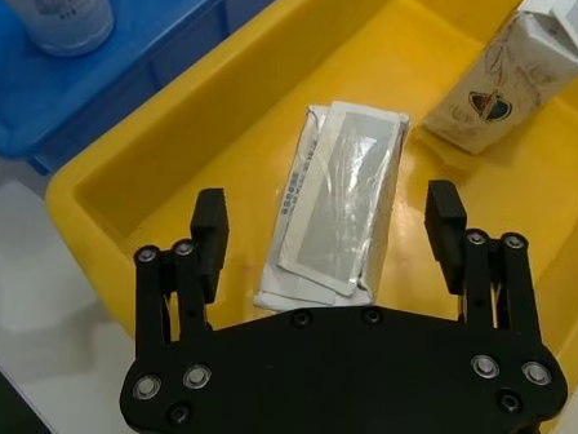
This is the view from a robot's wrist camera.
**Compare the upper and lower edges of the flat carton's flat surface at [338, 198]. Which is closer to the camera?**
The lower edge

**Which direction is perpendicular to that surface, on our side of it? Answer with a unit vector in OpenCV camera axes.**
x=-0.02, y=-0.25, z=-0.97

